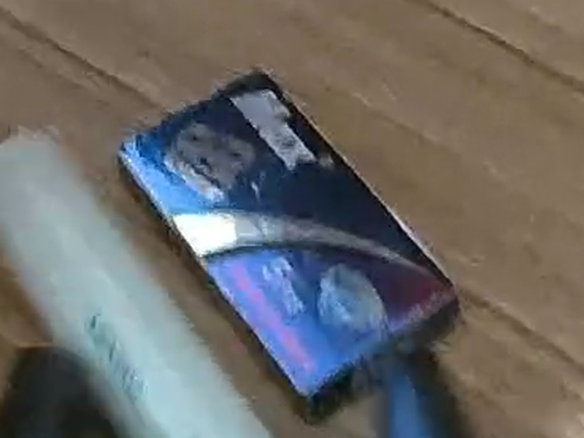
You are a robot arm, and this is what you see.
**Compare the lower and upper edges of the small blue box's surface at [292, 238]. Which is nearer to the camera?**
The lower edge

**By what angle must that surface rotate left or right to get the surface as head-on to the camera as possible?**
Turn it 4 degrees left

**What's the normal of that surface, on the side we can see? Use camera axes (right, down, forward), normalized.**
(0.06, -0.51, -0.86)

